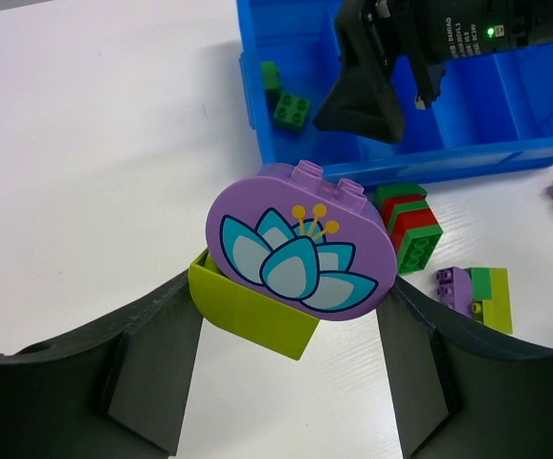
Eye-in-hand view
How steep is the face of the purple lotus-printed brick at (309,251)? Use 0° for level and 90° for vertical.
34 degrees
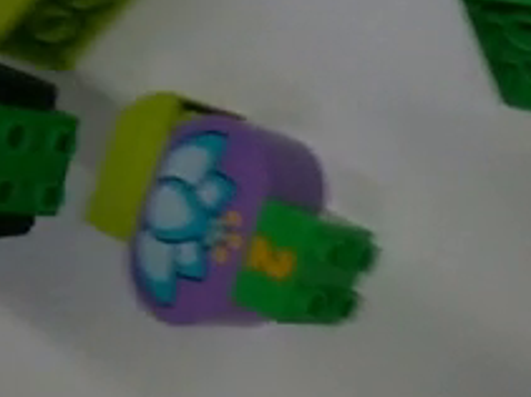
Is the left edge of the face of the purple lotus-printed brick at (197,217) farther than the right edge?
yes
